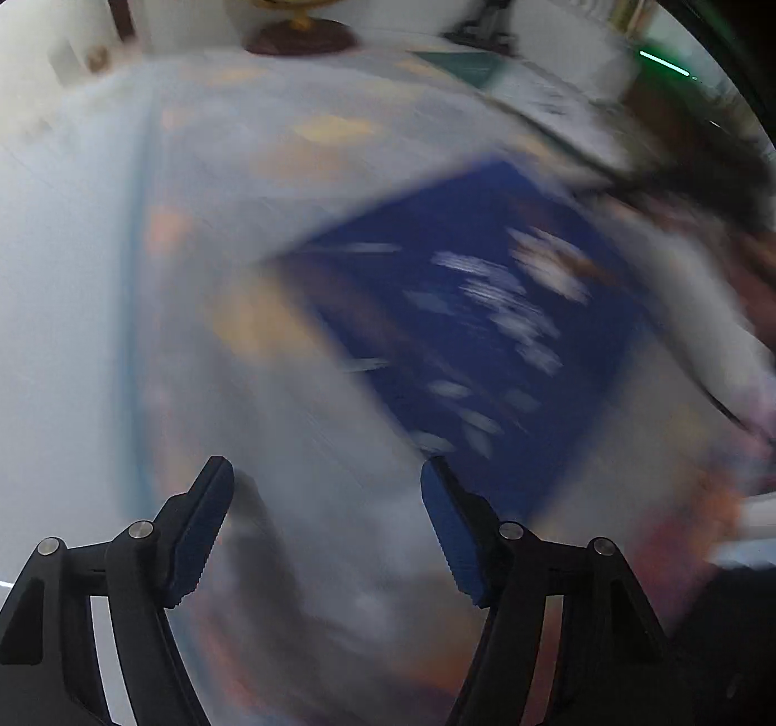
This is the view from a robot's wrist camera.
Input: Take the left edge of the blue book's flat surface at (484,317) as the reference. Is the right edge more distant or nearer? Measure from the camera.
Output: More distant
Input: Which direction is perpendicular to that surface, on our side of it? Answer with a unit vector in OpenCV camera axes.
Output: x=0.21, y=-0.30, z=-0.93
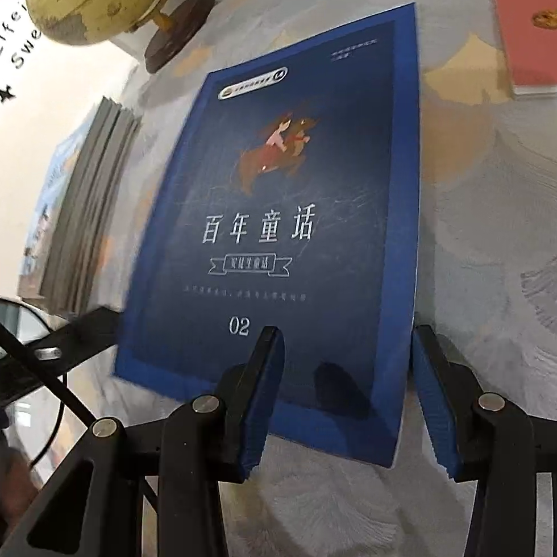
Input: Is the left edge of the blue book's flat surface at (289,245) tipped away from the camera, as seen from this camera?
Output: Yes
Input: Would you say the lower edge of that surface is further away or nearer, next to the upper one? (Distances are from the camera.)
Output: Nearer
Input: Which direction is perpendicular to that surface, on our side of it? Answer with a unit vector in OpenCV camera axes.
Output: x=-0.58, y=-0.24, z=-0.78
